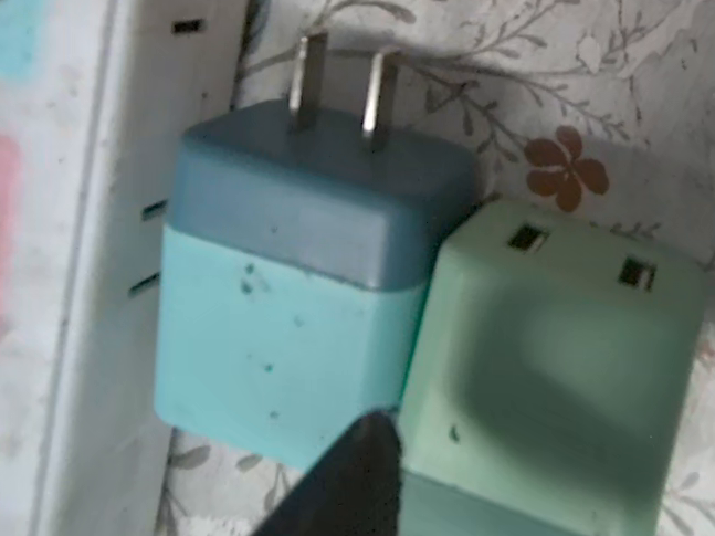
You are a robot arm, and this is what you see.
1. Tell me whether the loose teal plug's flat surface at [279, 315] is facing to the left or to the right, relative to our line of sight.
left
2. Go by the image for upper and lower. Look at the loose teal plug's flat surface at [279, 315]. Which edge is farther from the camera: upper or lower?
lower
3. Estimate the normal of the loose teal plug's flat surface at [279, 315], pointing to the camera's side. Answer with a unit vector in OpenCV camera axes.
[-0.45, 0.38, -0.80]
